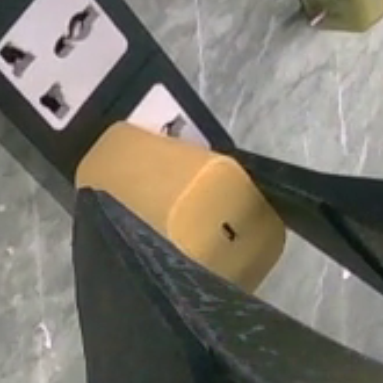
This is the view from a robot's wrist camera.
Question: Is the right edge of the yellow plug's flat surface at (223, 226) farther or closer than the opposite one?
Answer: Farther.

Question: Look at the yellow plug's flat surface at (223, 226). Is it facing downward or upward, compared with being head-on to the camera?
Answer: Downward.

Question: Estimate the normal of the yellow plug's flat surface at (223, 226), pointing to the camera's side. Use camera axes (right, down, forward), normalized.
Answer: (0.58, 0.27, -0.77)

